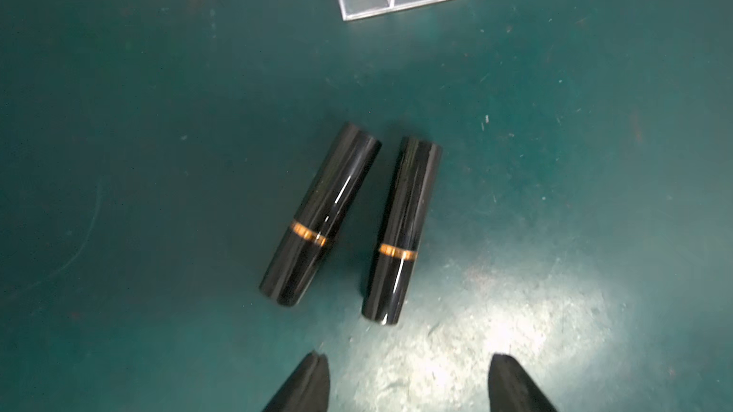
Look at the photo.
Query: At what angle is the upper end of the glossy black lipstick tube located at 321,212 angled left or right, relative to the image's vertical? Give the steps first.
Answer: Ends: upper 362,130; lower 276,302
Result: Right by 27°.
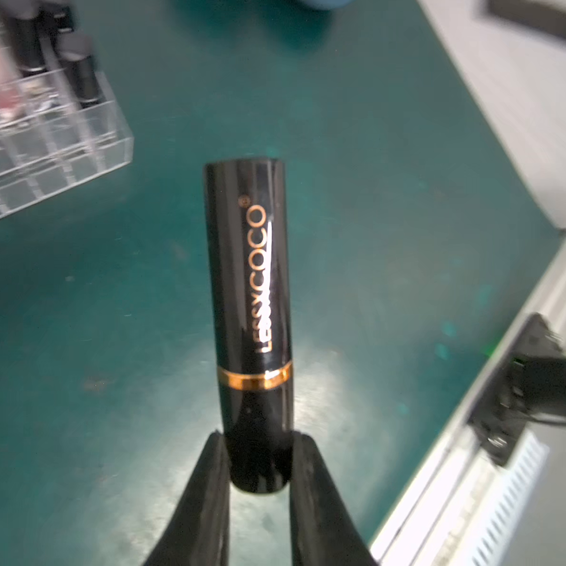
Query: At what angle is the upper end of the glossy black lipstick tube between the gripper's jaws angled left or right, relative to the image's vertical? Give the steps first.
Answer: Ends: upper 241,159; lower 263,493
Result: Left by 4°.
